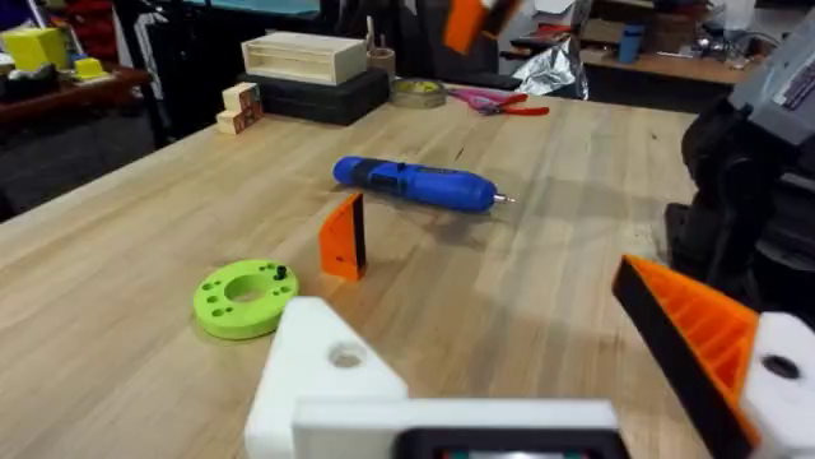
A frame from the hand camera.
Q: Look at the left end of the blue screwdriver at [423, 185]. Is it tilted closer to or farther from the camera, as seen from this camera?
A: Farther.
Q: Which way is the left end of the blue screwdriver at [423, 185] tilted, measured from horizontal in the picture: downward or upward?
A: Up.
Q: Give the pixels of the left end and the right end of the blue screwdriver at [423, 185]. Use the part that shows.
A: [334, 167] and [513, 203]
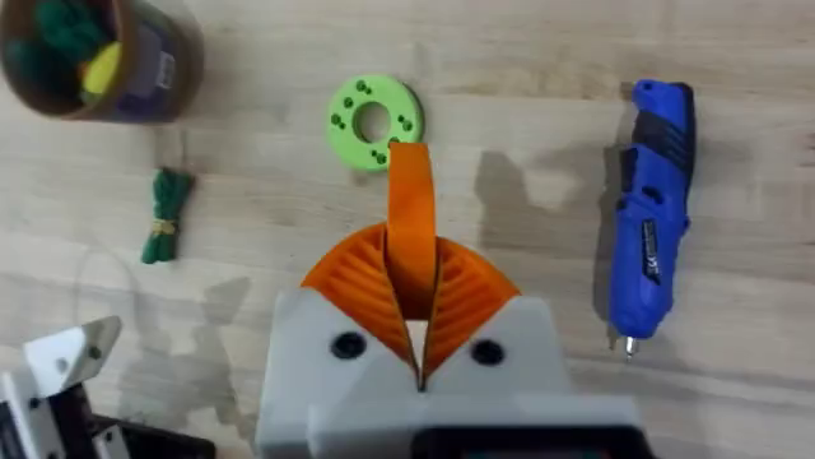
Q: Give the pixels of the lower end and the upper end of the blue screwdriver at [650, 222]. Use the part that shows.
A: [629, 359] and [672, 80]
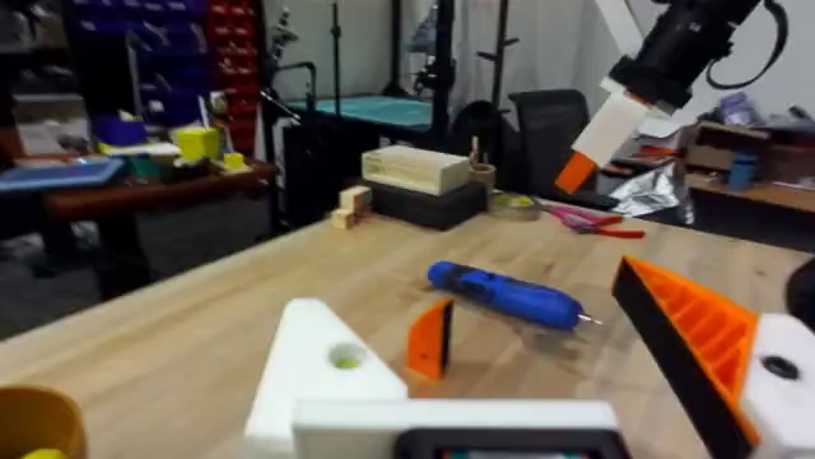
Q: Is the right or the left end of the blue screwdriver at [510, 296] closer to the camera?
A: Right.
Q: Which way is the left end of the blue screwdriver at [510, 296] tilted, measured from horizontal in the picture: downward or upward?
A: Up.
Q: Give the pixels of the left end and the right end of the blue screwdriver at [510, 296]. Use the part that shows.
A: [429, 269] and [599, 325]
